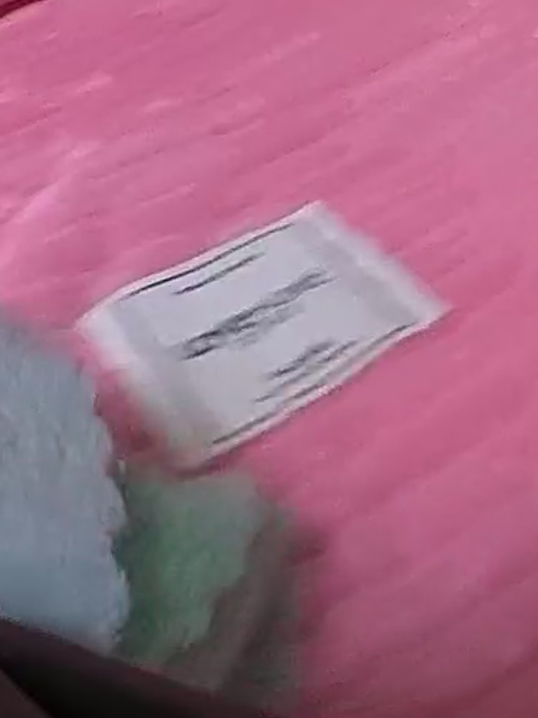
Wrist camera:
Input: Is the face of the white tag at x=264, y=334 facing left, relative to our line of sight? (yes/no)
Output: yes
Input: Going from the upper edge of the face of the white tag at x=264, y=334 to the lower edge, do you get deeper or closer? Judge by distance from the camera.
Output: closer
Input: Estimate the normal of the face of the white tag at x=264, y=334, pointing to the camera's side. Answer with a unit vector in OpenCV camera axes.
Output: x=-0.10, y=-0.78, z=-0.62
